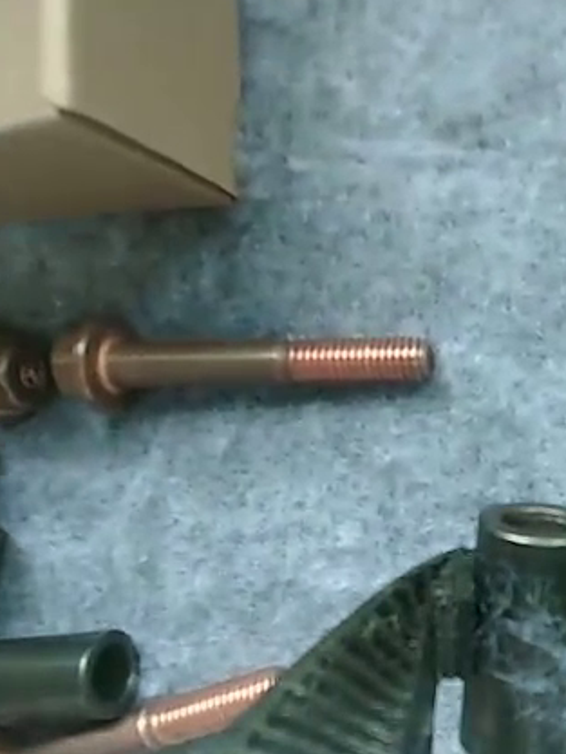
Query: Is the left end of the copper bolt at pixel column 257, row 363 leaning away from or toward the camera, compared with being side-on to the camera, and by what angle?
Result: 26° away
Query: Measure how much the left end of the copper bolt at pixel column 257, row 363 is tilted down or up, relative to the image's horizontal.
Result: 1° down
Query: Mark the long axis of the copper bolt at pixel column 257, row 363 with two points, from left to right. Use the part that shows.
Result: column 51, row 365 and column 433, row 362
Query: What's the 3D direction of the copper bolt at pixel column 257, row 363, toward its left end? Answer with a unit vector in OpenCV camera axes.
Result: [-0.92, 0.02, 0.40]
